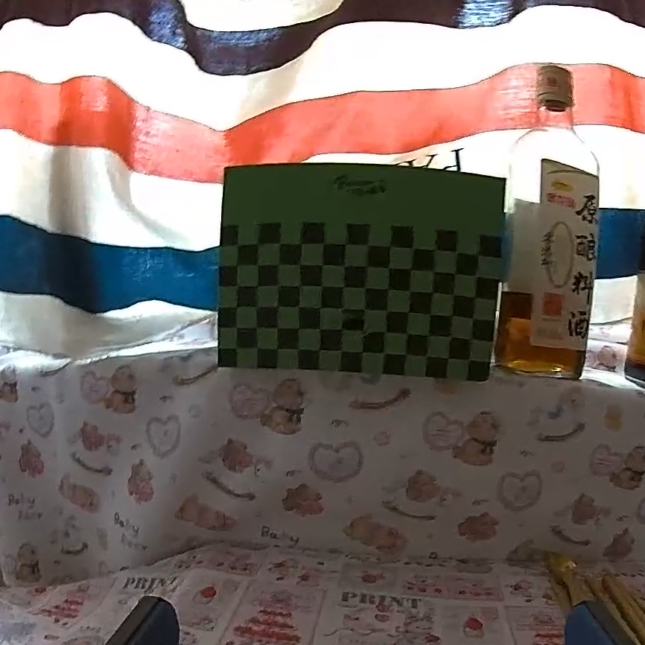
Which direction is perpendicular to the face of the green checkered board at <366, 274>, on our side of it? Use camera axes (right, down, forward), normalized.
(-0.12, 0.10, -0.99)
